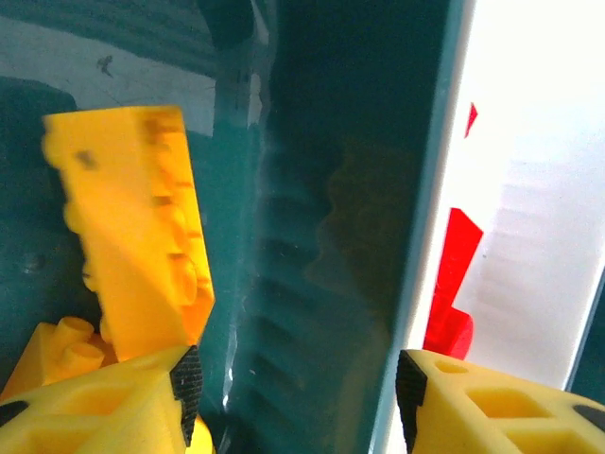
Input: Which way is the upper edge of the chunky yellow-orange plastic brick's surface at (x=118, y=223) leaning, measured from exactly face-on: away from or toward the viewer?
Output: Toward the viewer.
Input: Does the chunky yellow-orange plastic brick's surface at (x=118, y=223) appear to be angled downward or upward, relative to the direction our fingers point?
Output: Upward.
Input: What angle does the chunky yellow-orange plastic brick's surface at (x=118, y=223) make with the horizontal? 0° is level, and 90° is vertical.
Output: 12°.
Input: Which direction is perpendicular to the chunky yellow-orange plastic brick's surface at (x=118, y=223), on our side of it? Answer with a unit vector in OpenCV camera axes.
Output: [0.39, 0.19, -0.90]
